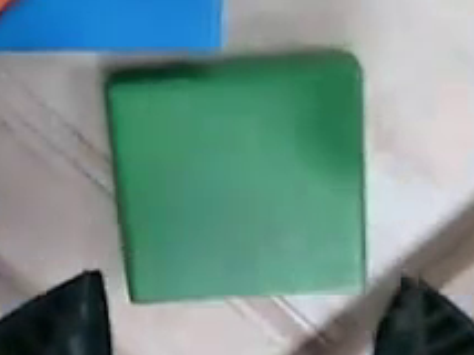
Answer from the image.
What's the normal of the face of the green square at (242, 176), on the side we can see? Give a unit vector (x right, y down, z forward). x=0.03, y=0.39, z=-0.92
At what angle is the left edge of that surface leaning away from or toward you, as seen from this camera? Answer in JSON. {"direction": "toward", "degrees": 2}
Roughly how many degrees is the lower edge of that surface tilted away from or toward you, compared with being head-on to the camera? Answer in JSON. {"direction": "away", "degrees": 23}
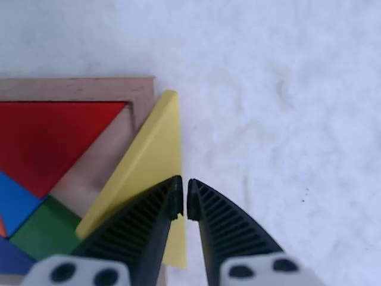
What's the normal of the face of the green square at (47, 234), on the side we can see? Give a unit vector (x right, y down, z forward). x=0.17, y=0.16, z=-0.97
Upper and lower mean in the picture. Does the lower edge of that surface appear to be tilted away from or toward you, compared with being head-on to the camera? Away
